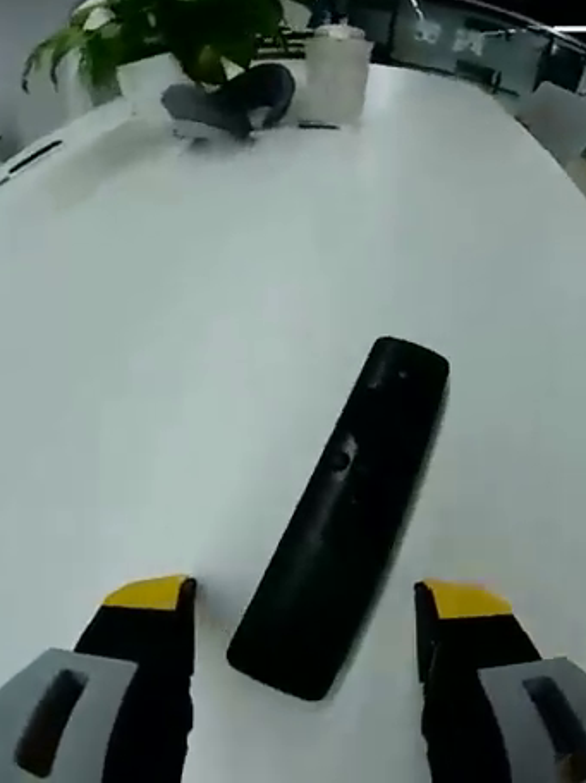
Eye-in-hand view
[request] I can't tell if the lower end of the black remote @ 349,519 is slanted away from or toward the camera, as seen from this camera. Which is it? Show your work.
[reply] Ends: lower 273,687; upper 412,344
Axis, upper to lower (right, down, forward): x=-0.42, y=0.79, z=-0.46
Result: Toward
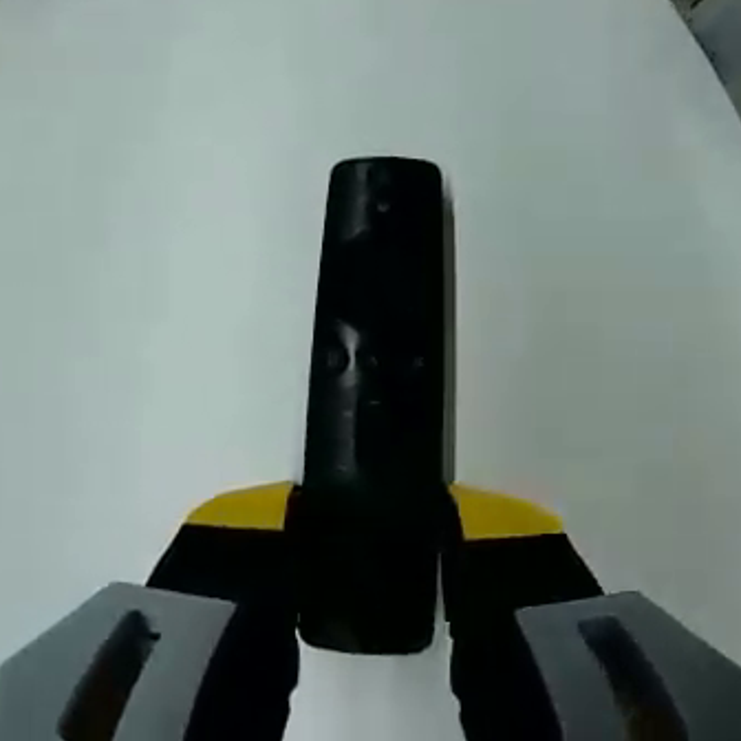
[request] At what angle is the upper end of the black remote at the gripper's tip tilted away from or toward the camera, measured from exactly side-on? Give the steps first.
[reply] Ends: upper 396,157; lower 358,653
Axis, lower to upper (right, down, forward): x=0.08, y=-0.98, z=0.18
Result: 8° away
